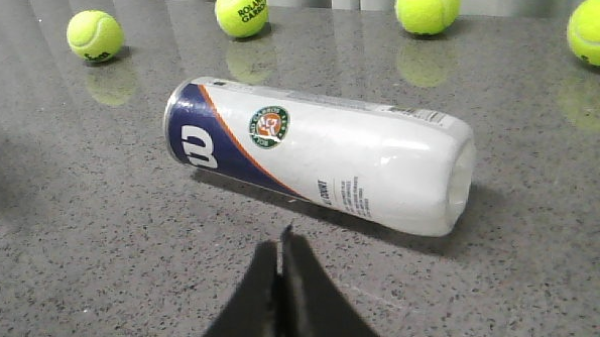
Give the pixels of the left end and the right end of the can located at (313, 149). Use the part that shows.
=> (166, 108) and (468, 191)
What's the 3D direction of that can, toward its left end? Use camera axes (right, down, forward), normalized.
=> x=-0.84, y=-0.25, z=0.48
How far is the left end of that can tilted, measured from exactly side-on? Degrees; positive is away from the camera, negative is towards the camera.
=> 31
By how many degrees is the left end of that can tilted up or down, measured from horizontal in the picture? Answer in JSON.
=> {"direction": "up", "degrees": 15}
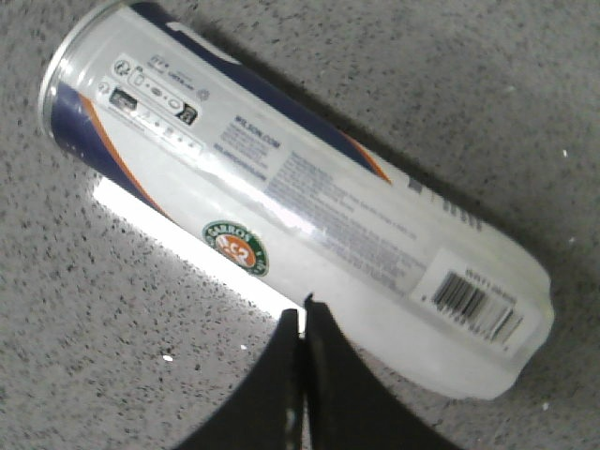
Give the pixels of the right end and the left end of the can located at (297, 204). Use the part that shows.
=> (532, 358) and (59, 47)
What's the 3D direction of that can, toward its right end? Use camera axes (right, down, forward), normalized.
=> x=0.84, y=0.55, z=-0.02
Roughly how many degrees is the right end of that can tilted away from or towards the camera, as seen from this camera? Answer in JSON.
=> {"direction": "towards", "degrees": 4}
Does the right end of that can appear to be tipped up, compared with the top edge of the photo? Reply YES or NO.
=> NO
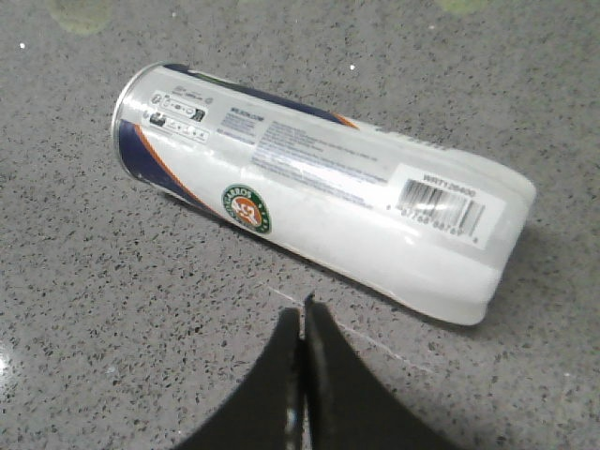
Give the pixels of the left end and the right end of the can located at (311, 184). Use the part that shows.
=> (116, 103) and (506, 264)
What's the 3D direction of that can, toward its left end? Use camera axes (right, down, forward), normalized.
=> x=-0.86, y=-0.39, z=0.33
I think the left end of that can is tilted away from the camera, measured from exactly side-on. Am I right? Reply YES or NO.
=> YES
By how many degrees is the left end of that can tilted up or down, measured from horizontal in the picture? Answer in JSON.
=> {"direction": "up", "degrees": 22}
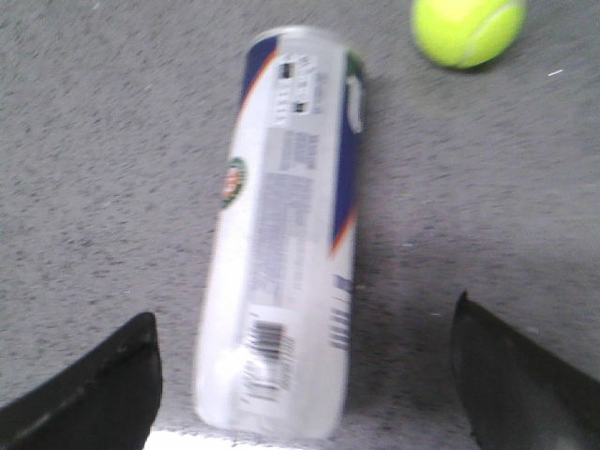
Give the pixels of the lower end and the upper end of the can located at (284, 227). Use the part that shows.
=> (253, 432) and (314, 27)
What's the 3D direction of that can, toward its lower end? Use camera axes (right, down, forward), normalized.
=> x=-0.13, y=0.94, z=-0.30
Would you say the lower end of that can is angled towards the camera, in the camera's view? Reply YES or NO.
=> YES
